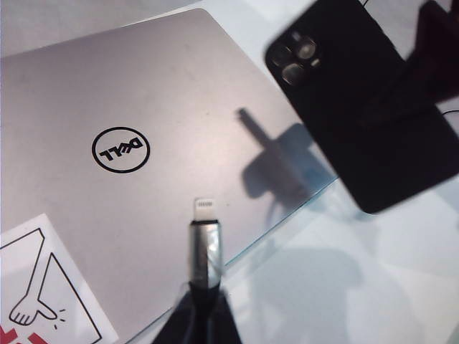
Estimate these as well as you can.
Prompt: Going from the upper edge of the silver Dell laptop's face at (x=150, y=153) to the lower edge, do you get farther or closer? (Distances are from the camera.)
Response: closer

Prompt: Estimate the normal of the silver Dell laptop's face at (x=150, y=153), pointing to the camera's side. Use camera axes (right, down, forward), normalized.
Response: [0.27, -0.47, -0.84]

